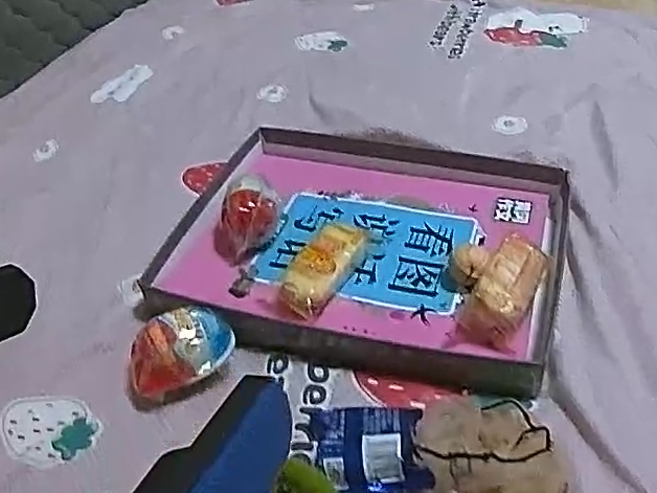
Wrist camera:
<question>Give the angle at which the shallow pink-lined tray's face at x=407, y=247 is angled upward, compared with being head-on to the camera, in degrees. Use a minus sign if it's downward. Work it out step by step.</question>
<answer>Normal (right, down, forward): x=-0.10, y=-0.75, z=-0.66
Result: 48</answer>
